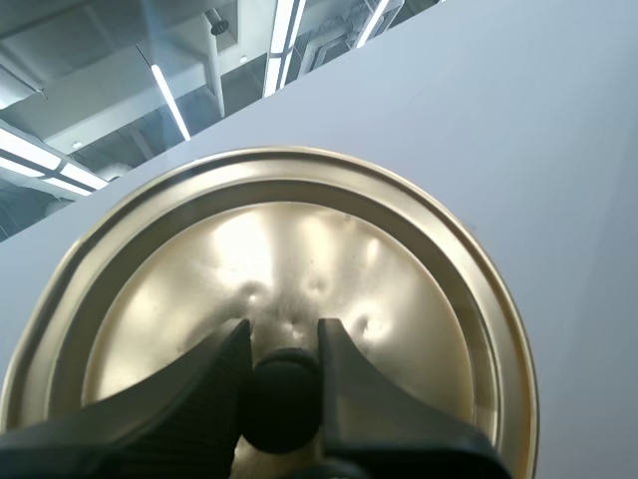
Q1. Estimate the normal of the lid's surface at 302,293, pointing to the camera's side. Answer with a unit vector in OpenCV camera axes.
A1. (0.03, -0.15, -0.99)

